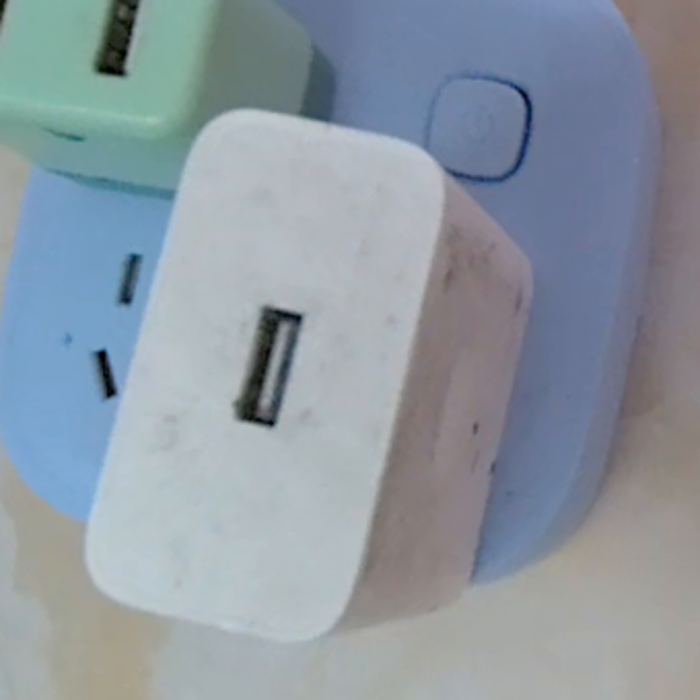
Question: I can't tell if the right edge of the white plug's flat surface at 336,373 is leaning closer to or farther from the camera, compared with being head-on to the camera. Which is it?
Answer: closer to the camera

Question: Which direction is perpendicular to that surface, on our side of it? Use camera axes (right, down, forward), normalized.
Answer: (-0.31, -0.13, -0.94)

